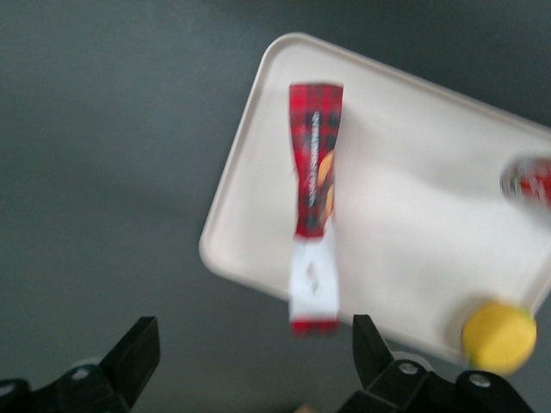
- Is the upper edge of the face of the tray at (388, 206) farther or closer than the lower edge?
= Closer.
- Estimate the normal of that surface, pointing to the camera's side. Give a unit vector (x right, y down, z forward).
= [-0.07, 0.21, -0.98]
